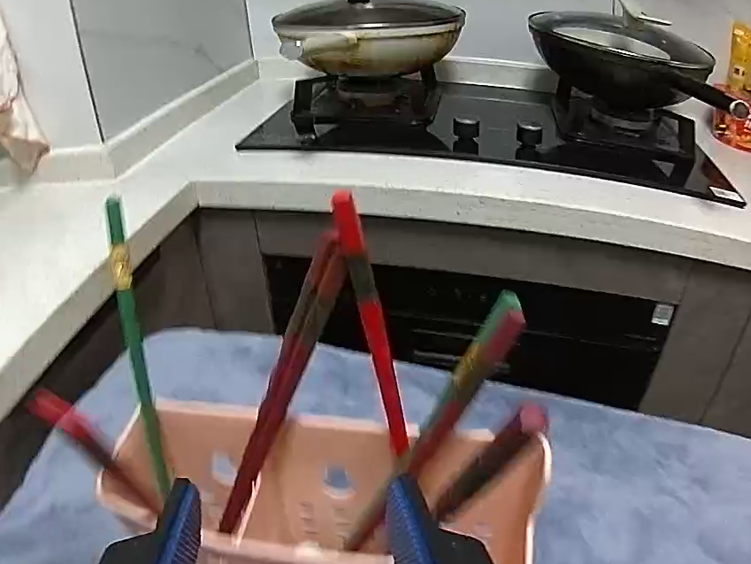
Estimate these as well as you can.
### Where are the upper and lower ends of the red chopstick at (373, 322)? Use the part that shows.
(339, 191) and (403, 454)

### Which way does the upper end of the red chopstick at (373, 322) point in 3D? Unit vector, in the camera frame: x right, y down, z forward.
(-0.21, -0.88, -0.42)

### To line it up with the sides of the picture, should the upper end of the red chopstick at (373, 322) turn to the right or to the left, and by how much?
turn it 14 degrees right

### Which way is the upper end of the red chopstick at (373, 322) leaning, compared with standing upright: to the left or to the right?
left

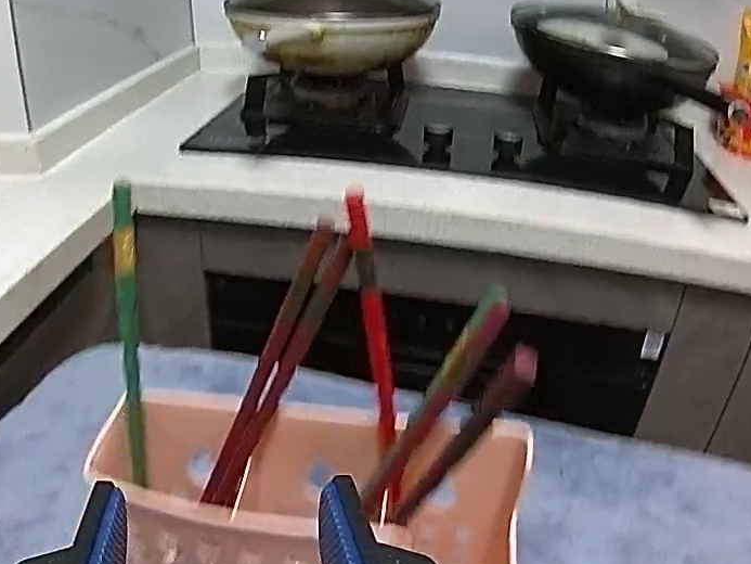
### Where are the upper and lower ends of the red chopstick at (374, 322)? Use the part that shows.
(352, 190) and (391, 454)

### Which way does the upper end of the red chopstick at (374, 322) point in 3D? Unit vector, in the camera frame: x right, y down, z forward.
(-0.14, -0.91, -0.39)

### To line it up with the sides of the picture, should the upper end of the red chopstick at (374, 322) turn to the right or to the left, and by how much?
turn it 8 degrees right

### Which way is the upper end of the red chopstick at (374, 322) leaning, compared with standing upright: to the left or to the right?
left

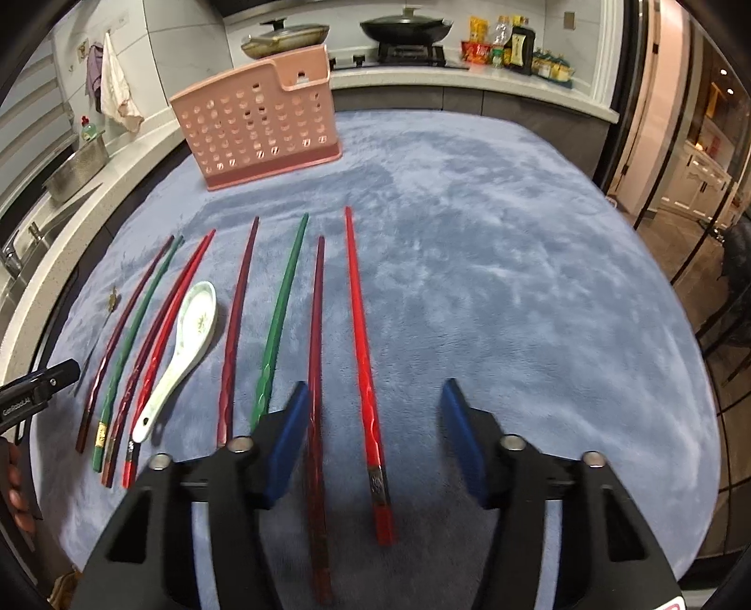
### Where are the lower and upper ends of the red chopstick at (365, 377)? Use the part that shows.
(387, 545) and (348, 206)

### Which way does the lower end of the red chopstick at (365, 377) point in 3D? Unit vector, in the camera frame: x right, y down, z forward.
(0.12, 0.79, -0.60)

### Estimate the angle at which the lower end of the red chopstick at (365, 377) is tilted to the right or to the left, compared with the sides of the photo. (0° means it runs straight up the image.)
7 degrees right

